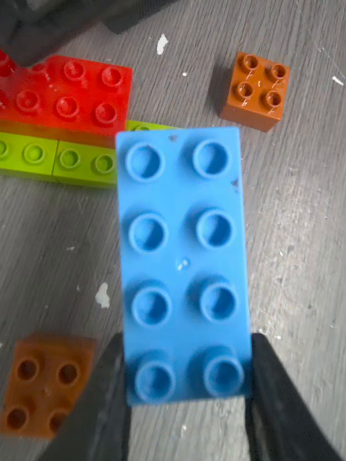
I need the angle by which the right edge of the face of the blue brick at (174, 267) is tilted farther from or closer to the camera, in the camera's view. 0 deg
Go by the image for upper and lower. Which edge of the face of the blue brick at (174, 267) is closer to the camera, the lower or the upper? The upper edge
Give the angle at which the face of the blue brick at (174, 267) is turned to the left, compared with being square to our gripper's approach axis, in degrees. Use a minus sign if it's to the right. -2
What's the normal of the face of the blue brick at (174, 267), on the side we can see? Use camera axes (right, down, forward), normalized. (0.00, 0.12, -0.99)
